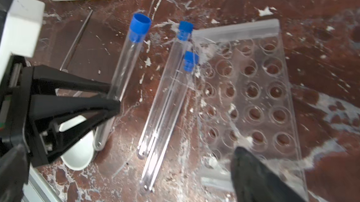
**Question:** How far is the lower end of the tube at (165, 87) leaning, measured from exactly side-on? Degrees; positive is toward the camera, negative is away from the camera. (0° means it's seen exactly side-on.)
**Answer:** -7

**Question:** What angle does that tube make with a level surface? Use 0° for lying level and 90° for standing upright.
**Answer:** 1°

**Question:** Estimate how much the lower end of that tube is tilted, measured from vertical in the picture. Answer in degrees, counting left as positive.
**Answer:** 19

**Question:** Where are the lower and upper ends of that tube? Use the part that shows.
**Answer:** (140, 158) and (187, 22)

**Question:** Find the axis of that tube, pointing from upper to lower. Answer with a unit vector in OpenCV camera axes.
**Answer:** x=-0.37, y=0.92, z=0.13

